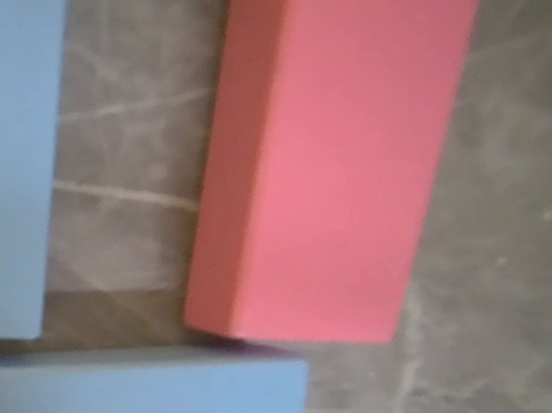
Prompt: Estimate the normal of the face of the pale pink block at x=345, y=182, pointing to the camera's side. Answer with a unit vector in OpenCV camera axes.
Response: x=0.61, y=-0.04, z=-0.79

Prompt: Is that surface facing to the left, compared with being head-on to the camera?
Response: nope

